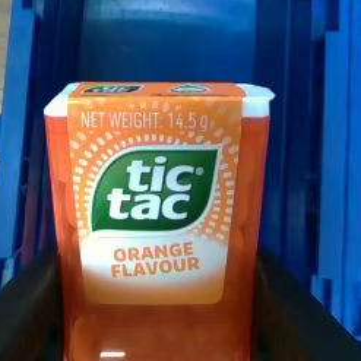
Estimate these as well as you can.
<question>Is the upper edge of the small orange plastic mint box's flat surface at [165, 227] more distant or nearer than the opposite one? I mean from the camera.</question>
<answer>nearer</answer>
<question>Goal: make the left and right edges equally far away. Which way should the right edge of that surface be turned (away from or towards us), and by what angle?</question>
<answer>turn it towards us by 2°</answer>
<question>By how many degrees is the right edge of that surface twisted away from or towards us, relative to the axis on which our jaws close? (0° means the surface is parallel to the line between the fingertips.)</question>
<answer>away from us by 3°</answer>
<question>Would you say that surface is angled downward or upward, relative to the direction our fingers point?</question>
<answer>upward</answer>
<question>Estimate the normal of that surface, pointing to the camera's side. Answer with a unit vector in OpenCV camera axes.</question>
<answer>x=0.06, y=0.31, z=-0.95</answer>
